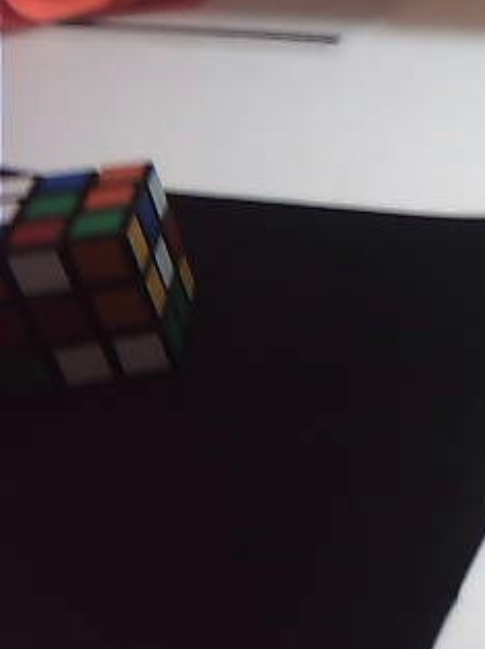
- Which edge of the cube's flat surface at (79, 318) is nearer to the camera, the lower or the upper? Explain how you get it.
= Normal (right, down, forward): x=-0.08, y=0.57, z=-0.82
Result: The upper edge.
